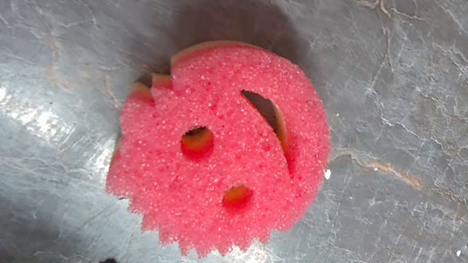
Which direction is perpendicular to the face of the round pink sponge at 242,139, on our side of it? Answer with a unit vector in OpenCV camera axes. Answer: x=0.20, y=0.34, z=-0.92
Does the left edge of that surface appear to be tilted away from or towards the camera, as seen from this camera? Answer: towards
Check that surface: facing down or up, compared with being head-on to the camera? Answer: down
